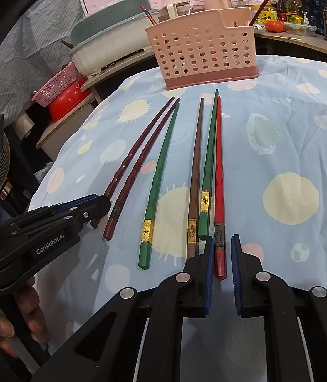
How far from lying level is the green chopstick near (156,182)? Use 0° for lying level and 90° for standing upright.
1°

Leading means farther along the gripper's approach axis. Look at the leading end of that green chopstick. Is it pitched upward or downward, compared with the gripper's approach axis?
up

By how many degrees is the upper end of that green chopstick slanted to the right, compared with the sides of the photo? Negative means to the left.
12

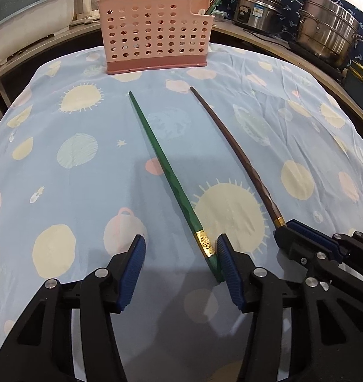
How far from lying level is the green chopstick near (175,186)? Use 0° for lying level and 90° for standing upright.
1°

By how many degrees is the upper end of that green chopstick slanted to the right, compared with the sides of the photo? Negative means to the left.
-26

